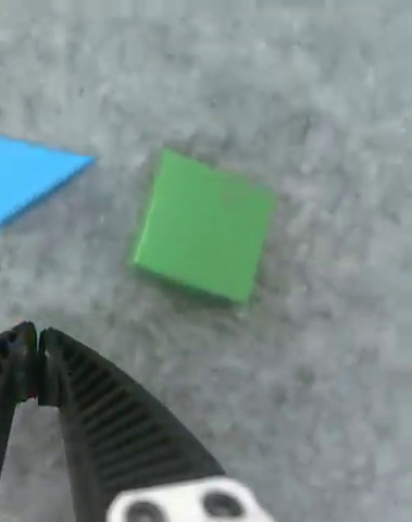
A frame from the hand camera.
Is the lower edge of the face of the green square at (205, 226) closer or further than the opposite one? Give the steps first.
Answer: Normal (right, down, forward): [0.42, -0.13, -0.90]
Result: Closer.
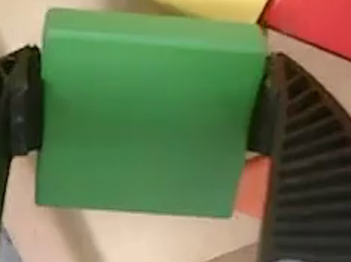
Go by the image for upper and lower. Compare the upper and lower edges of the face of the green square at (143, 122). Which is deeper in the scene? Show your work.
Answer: Normal (right, down, forward): [0.04, 0.58, -0.81]
Result: Lower.
